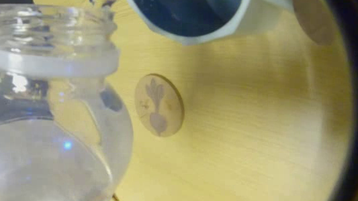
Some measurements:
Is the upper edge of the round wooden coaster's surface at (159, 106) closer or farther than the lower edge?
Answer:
closer
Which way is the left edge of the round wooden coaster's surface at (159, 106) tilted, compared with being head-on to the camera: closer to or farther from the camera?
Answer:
farther from the camera
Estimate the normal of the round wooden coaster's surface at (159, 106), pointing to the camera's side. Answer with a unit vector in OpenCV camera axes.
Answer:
[-0.70, 0.24, -0.67]
